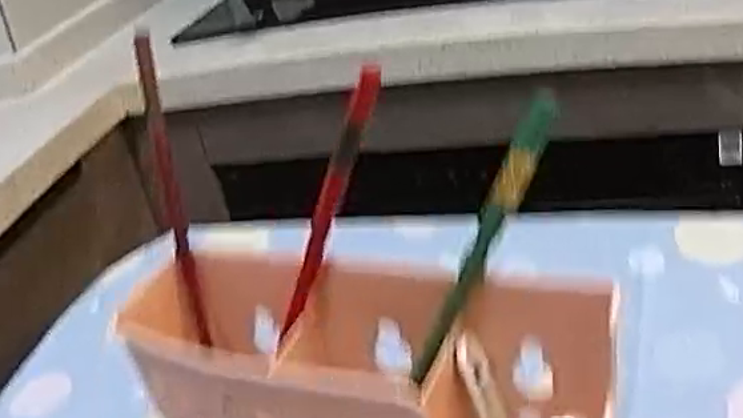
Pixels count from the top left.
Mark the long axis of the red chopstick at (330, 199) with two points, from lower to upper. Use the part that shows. (288, 336) and (374, 63)
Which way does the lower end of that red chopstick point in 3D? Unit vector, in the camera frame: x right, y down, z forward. [-0.30, 0.88, 0.38]
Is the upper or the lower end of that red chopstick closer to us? Upper.
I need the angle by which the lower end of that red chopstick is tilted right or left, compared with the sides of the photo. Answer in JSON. {"direction": "left", "degrees": 18}
